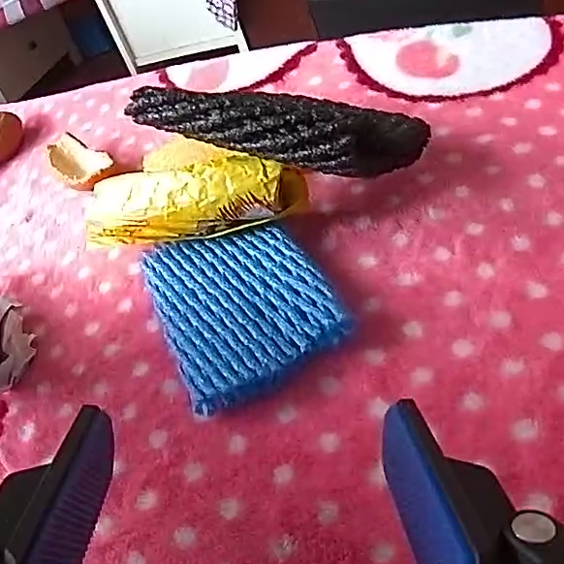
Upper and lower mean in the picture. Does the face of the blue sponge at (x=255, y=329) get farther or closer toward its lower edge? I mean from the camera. closer
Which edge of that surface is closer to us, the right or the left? the right edge
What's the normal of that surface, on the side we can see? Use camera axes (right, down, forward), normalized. (-0.31, -0.66, -0.68)
